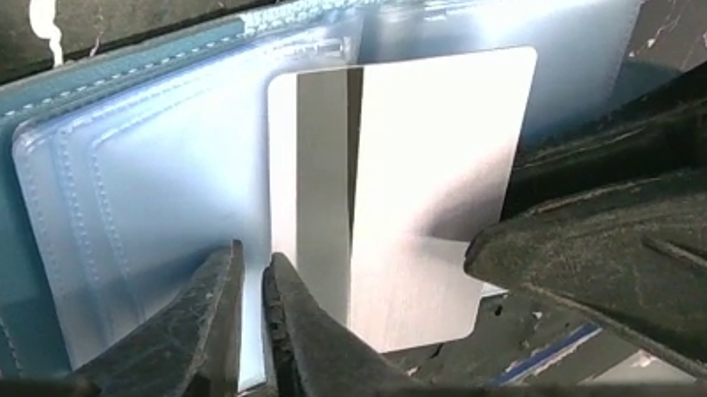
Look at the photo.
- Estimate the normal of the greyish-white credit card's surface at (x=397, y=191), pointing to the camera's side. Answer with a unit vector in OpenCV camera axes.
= (0.33, 0.58, -0.74)
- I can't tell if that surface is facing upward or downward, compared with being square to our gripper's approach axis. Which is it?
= up
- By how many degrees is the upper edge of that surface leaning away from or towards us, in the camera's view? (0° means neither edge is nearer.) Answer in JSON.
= {"direction": "towards", "degrees": 38}
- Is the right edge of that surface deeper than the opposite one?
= yes
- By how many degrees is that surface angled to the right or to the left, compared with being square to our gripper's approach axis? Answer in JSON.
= {"direction": "right", "degrees": 14}
